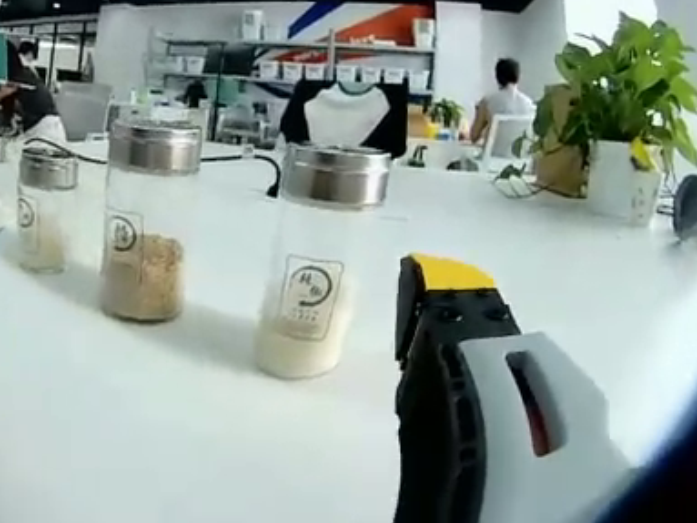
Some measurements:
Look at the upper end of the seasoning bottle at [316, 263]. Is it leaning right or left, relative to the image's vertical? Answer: Right
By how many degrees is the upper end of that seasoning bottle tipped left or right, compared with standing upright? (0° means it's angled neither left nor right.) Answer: Right by 1°
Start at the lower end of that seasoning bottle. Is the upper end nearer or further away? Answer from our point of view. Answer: Nearer
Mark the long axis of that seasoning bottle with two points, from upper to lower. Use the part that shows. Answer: [339, 145] and [283, 377]
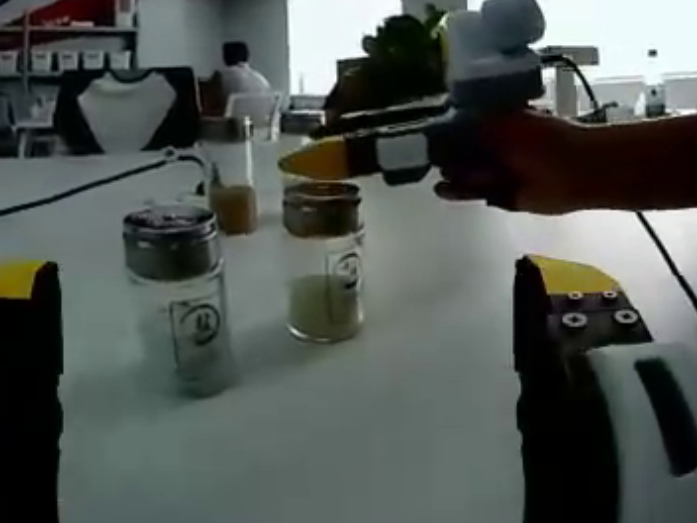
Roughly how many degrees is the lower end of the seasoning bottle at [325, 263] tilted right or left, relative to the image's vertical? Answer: Right by 2°
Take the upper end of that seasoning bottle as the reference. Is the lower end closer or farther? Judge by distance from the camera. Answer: Farther
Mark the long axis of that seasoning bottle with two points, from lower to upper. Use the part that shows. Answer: [327, 341] and [322, 183]
